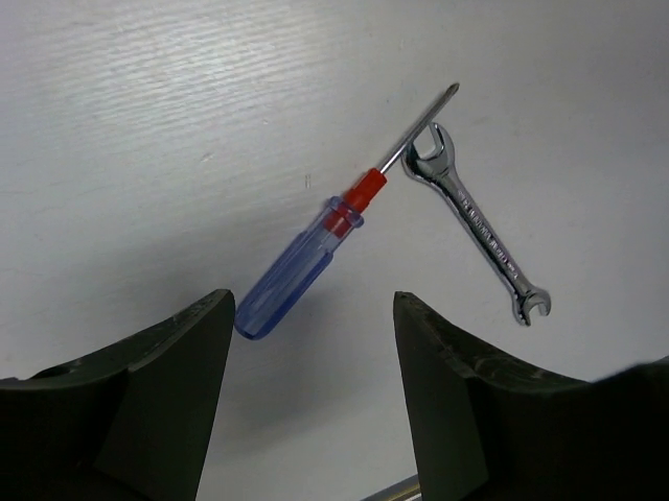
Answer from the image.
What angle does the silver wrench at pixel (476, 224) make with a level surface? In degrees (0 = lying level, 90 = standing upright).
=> 0 deg
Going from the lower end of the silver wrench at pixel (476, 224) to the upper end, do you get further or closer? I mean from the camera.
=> Closer
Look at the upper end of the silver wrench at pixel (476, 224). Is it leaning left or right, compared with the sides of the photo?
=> Left
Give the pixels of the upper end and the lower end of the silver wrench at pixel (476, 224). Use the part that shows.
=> (414, 135) and (540, 319)
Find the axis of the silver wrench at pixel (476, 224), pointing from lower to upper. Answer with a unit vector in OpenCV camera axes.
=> (-0.62, -0.70, -0.36)
